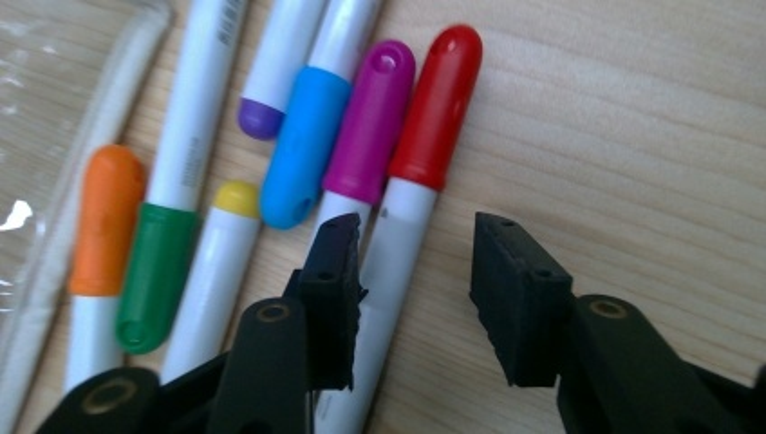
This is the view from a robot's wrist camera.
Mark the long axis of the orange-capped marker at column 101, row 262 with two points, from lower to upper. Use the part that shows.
column 84, row 389 and column 117, row 145
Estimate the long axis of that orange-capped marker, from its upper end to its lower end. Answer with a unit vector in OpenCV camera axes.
x=-0.12, y=0.99, z=-0.01
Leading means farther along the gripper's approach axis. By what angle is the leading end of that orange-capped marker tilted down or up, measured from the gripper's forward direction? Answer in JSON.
{"direction": "up", "degrees": 71}
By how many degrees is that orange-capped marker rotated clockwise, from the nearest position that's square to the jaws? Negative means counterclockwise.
7
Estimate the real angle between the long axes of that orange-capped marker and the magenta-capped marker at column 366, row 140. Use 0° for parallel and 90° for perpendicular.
10°.
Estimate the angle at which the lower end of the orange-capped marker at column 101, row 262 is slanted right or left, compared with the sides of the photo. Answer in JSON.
{"direction": "left", "degrees": 8}
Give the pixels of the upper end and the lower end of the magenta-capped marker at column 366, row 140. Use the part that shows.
column 397, row 40 and column 337, row 233
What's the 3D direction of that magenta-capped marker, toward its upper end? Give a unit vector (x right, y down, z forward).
x=0.30, y=-0.95, z=-0.03
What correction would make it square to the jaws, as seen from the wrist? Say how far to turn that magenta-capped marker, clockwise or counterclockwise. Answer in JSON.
{"turn": "counterclockwise", "degrees": 18}
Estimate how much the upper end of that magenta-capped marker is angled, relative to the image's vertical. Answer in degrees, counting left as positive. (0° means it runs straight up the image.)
-17
